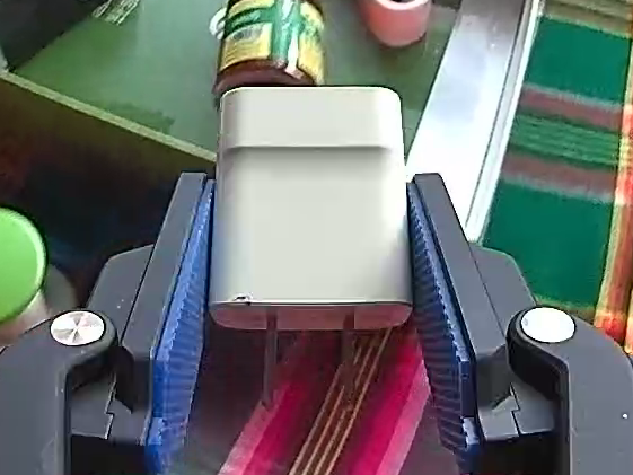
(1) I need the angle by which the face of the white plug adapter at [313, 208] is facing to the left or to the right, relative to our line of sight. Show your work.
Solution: Normal (right, down, forward): (0.02, -0.29, -0.96)
Result: right by 1 degree
